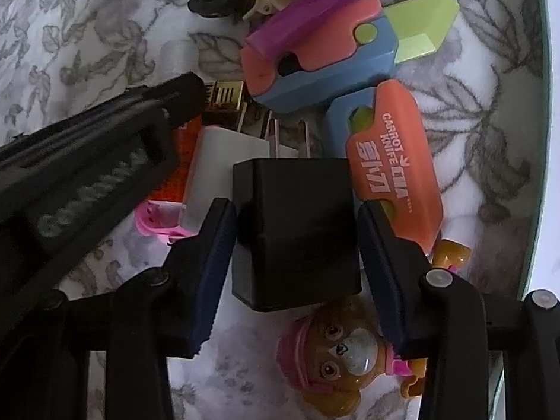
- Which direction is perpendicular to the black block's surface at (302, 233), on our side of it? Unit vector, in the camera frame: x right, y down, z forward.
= (0.34, -0.10, -0.94)
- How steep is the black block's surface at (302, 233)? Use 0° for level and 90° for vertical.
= 42°
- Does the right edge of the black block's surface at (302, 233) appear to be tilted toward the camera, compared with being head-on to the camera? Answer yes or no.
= No
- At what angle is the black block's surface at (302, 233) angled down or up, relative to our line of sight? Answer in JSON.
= {"direction": "up", "degrees": 2}
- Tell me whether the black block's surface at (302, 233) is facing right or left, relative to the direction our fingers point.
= Right
